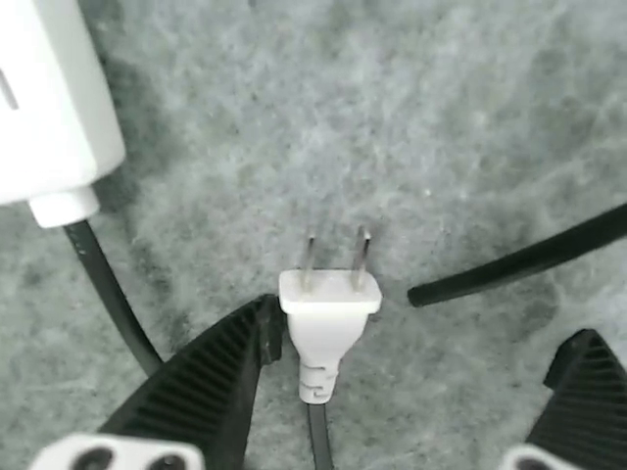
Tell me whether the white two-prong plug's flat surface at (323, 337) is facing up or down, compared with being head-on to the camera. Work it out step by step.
Normal (right, down, forward): x=0.07, y=0.58, z=-0.81
Result: down
